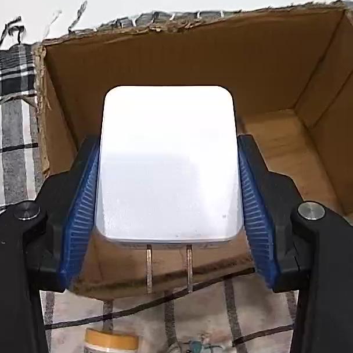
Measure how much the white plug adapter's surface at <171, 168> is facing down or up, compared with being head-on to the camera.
up by 19 deg

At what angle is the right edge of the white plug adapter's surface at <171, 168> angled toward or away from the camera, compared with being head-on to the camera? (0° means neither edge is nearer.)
away from the camera by 1 deg

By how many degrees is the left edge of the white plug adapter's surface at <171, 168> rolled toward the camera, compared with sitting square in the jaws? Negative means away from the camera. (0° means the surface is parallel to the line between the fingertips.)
0

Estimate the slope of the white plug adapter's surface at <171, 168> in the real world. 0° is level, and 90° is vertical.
4 deg

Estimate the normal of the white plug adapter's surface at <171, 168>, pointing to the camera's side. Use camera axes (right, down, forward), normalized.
x=0.03, y=-0.30, z=-0.95

